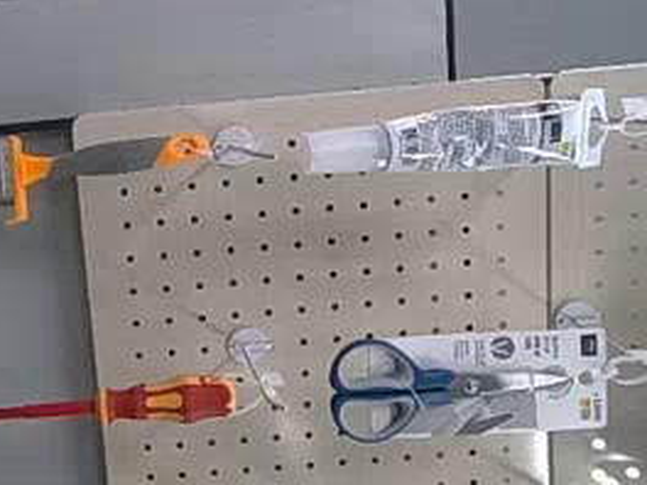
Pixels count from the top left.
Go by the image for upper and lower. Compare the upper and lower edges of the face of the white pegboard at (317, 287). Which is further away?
the lower edge
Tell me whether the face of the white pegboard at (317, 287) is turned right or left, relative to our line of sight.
right
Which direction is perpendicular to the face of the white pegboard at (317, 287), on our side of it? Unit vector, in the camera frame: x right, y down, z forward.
(0.32, 0.18, -0.93)
